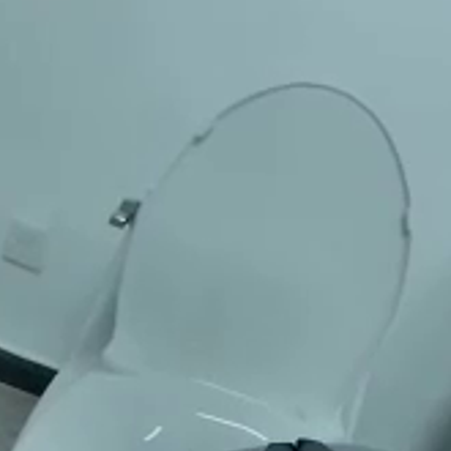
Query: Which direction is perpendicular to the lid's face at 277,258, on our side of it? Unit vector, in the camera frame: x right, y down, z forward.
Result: x=0.06, y=0.01, z=-1.00
